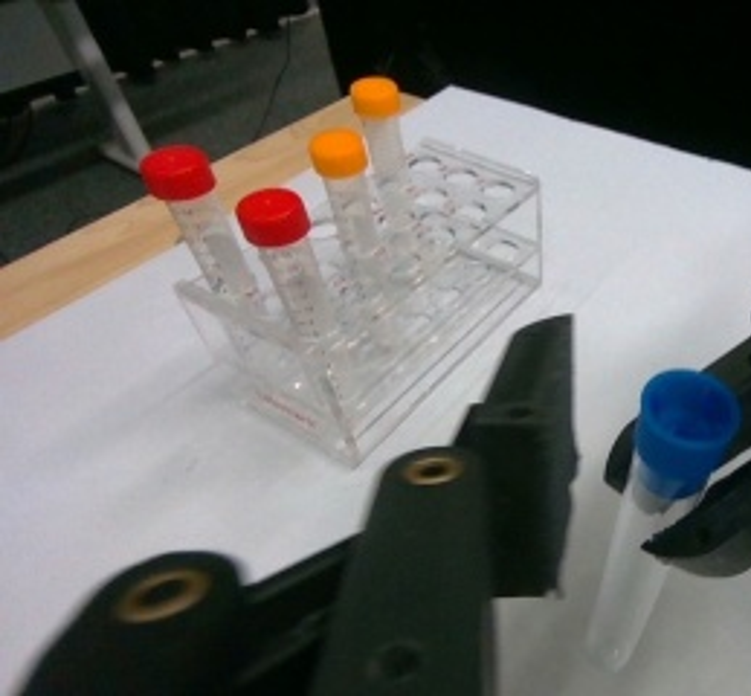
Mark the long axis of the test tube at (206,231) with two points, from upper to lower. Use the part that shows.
(164,147) and (244,309)
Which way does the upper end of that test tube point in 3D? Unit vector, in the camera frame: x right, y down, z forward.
x=-0.18, y=-0.65, z=-0.74
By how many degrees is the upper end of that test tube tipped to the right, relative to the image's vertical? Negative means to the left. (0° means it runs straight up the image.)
-26
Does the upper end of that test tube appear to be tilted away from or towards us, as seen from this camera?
Towards
